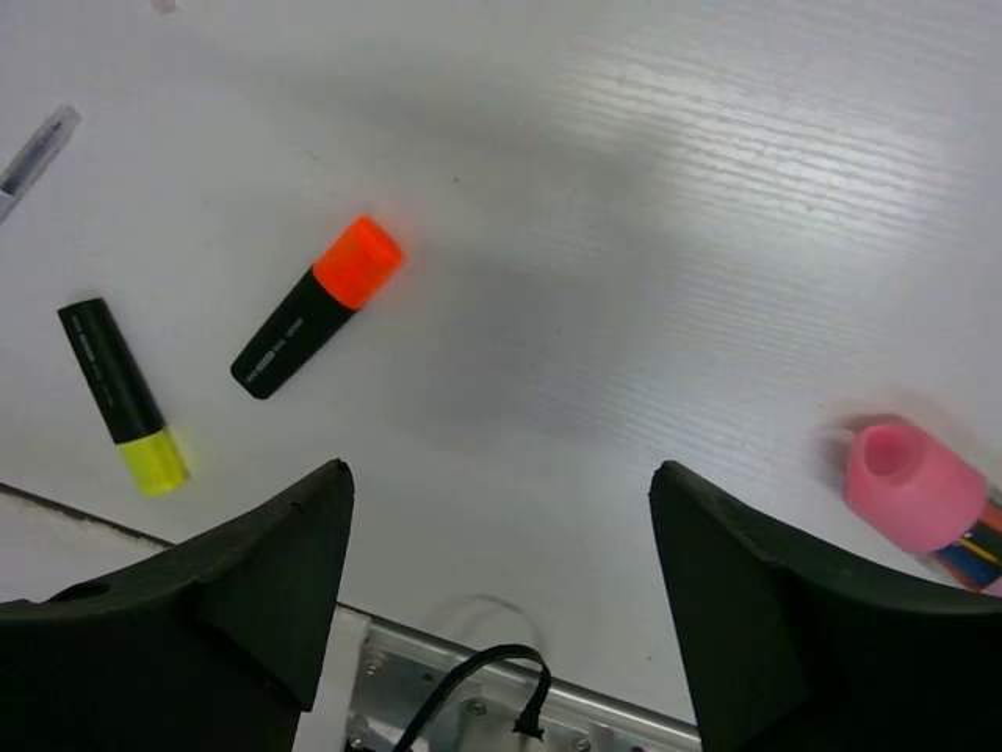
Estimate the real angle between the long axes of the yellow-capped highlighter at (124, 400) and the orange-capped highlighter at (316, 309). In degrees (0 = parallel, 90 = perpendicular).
66°.
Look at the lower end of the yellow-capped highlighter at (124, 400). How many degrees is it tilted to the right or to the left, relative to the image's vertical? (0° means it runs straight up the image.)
26° right.
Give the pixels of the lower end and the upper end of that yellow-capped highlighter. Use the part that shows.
(168, 491) and (77, 302)
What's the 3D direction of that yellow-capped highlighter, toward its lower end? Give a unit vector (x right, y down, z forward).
x=0.30, y=0.93, z=0.22
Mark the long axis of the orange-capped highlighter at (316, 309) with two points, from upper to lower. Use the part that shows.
(387, 234) and (242, 387)
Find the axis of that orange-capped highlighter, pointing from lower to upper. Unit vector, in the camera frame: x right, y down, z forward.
x=0.71, y=-0.58, z=-0.39
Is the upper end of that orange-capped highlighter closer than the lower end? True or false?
True.
